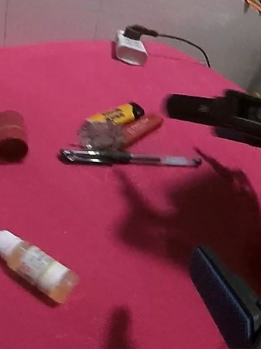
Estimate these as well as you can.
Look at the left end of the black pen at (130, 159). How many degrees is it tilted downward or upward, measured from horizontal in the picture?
3° upward.

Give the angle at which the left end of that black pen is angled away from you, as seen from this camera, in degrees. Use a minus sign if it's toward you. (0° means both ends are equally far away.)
-28

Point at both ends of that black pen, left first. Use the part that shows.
(58, 156) and (201, 163)

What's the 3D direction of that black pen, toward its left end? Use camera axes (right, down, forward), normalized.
[-0.90, -0.02, -0.44]

